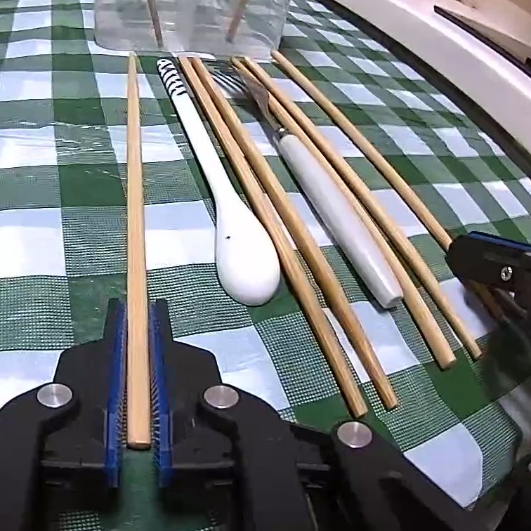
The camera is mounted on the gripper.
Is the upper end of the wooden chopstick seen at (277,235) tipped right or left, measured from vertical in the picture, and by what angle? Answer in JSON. {"direction": "left", "degrees": 27}
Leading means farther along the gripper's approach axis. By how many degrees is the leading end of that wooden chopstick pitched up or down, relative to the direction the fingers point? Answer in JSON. {"direction": "up", "degrees": 28}
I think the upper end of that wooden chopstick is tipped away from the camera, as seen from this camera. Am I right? Yes
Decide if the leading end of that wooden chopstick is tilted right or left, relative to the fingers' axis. Left
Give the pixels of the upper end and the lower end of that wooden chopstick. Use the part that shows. (178,58) and (359,417)
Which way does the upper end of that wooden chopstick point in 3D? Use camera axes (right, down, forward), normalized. [-0.35, -0.77, 0.54]
